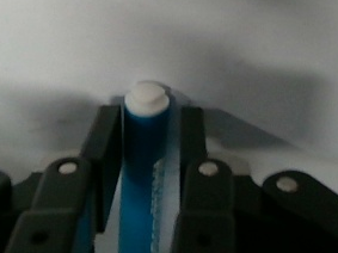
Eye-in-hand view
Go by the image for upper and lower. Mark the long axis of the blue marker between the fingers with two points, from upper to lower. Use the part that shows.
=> column 147, row 82 and column 139, row 252
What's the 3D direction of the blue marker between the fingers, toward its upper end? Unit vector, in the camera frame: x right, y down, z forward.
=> (0.05, -0.83, -0.56)
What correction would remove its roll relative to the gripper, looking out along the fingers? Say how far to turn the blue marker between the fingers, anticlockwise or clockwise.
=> turn it anticlockwise by 4°
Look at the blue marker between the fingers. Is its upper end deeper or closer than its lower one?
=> closer
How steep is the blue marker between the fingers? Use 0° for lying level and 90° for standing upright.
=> 0°
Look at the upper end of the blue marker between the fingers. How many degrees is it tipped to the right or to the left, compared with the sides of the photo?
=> right by 3°
